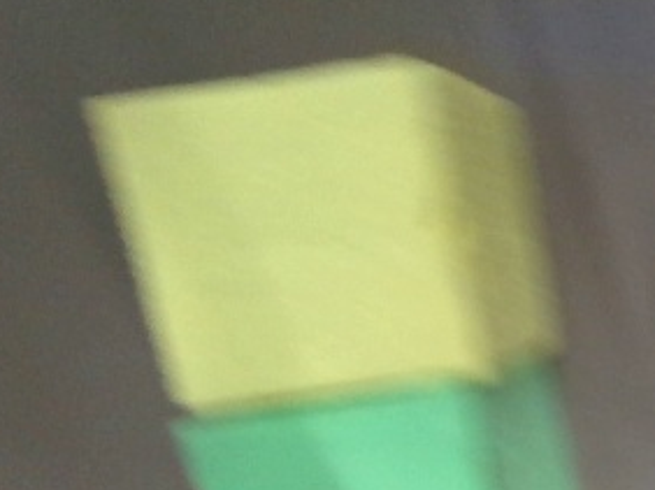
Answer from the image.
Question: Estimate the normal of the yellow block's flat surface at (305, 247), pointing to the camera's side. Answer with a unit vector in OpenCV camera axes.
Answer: [-0.42, 0.02, -0.91]

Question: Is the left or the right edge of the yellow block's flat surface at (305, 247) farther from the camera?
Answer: the left edge

